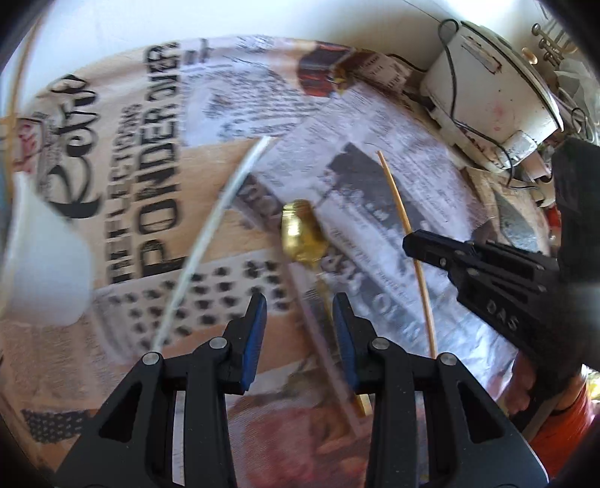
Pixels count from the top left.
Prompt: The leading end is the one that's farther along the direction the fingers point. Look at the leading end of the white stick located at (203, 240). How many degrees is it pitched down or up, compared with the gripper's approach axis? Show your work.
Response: Ends: upper (266, 134); lower (156, 352)
Axis, lower to upper (right, down, forward): [0.32, -0.87, 0.38]
Fingers: [-0.01, -0.27, 0.96]
Result: up by 50°

